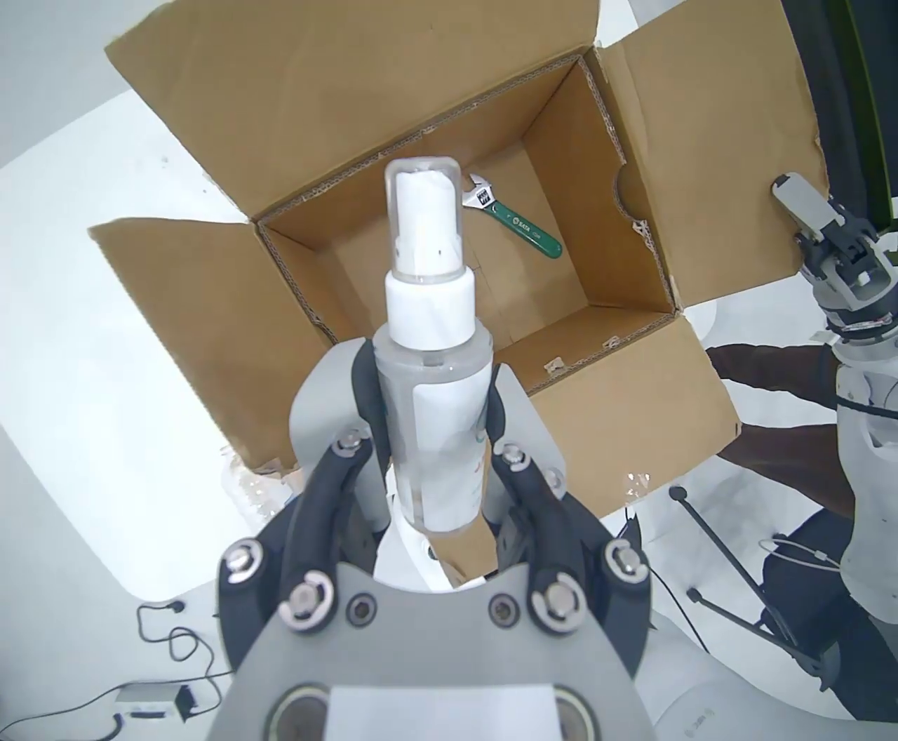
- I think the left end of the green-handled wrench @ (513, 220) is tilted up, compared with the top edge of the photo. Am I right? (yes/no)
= yes
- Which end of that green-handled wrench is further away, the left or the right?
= right
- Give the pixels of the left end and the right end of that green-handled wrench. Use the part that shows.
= (464, 185) and (561, 256)
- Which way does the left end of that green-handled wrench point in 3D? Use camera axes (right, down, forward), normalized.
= x=-0.84, y=-0.49, z=-0.24
